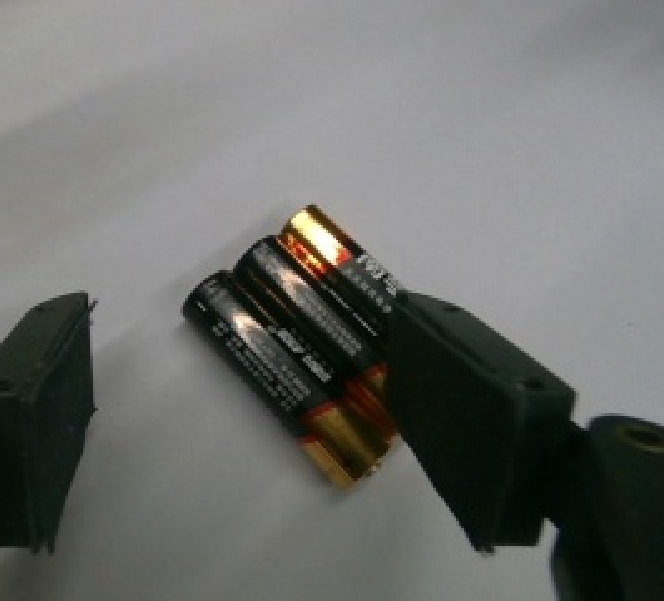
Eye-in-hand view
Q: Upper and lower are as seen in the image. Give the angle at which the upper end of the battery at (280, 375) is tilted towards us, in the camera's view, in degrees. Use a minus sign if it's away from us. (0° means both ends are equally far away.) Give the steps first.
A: Ends: upper (201, 284); lower (366, 474)
Axis, lower to upper (right, down, forward): (-0.67, -0.74, 0.08)
Result: -2
